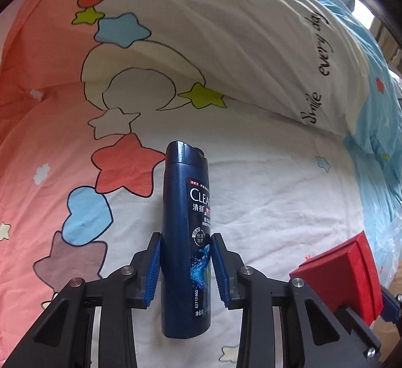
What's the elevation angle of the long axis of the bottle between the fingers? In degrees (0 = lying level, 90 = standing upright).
1°
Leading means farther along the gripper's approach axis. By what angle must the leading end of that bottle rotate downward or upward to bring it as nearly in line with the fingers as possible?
Turn it 55° downward
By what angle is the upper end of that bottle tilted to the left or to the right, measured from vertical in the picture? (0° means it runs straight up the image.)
1° to the right
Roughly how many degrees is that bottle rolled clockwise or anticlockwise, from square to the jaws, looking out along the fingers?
1° clockwise
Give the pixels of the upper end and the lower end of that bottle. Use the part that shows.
(186, 141) and (183, 338)
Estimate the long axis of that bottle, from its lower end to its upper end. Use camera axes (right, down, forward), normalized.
(-0.02, -0.92, 0.38)
